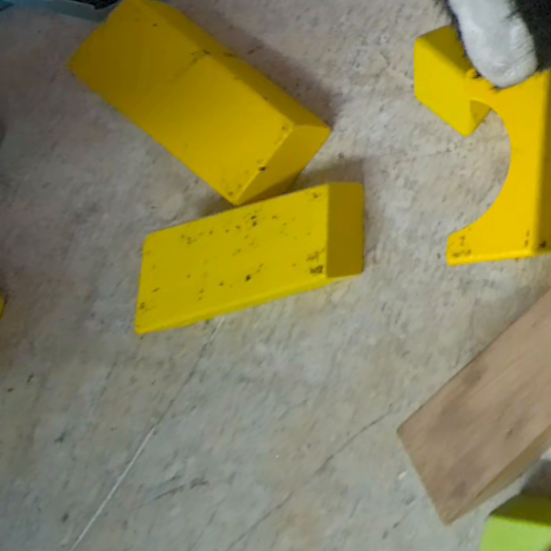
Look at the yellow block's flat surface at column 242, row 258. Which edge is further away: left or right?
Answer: the left edge
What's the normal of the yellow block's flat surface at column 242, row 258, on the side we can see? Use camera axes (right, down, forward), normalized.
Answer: (-0.69, -0.04, -0.72)
